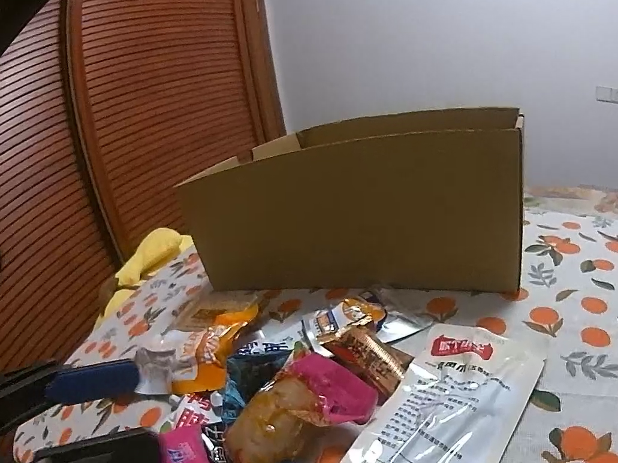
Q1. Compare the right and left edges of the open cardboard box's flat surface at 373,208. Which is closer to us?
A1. Right

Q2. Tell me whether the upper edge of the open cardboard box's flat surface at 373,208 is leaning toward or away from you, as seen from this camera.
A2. Toward

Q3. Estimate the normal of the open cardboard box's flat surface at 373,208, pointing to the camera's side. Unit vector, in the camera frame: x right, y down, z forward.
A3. x=-0.46, y=0.45, z=-0.76

